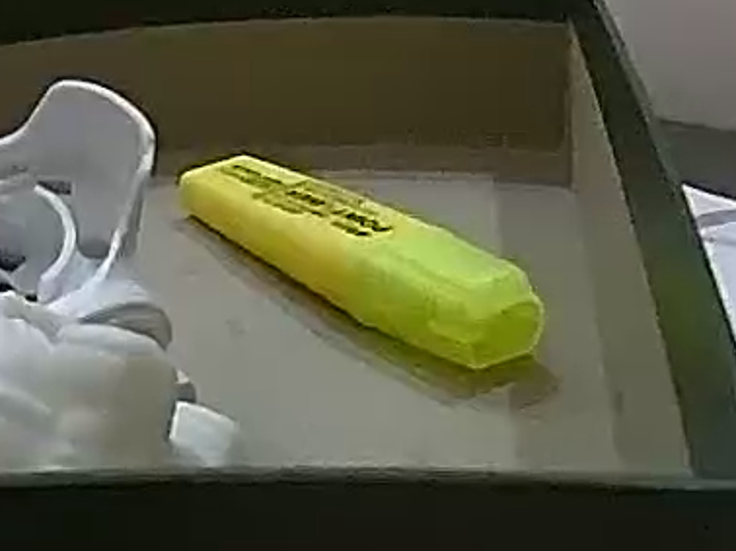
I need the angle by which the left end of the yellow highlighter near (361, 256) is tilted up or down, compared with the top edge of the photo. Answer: Up by 27 degrees
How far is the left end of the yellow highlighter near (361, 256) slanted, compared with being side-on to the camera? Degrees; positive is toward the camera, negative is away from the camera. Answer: -49
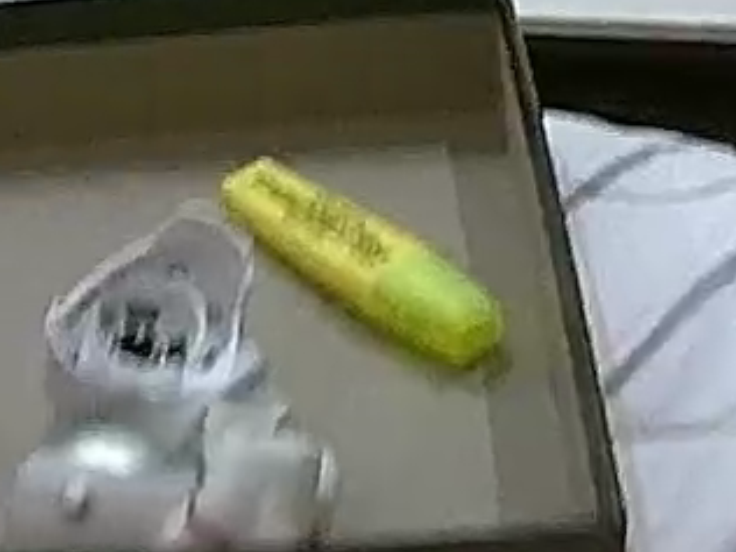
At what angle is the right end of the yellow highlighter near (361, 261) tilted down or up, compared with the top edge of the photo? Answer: Down by 34 degrees
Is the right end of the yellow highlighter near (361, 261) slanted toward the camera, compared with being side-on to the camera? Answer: Yes
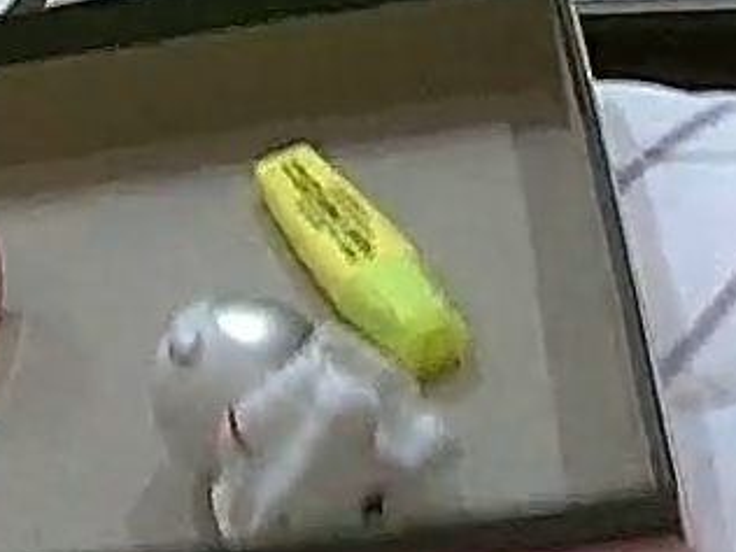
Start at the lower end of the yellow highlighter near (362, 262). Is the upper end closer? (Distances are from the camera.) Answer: No
